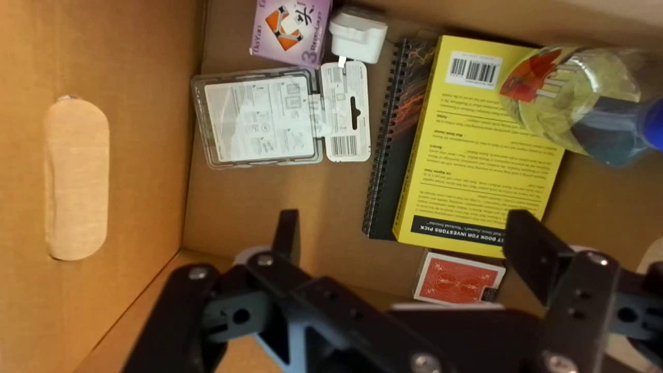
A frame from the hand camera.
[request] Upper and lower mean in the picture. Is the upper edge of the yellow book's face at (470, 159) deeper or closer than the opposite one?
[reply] closer
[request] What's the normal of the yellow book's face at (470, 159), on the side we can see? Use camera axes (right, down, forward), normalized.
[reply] [-0.06, 0.32, -0.95]
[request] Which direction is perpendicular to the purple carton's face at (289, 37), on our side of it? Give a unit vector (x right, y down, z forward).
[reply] [-0.03, 0.32, -0.95]
